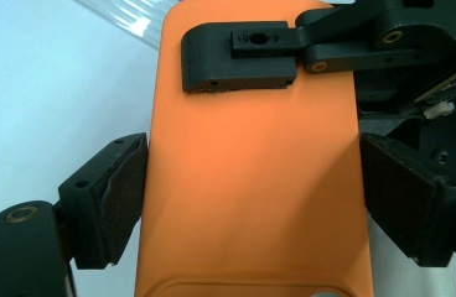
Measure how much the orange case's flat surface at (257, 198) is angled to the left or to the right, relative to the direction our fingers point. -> 1° right.
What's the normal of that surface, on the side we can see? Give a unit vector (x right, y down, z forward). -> x=-0.01, y=-0.27, z=-0.96
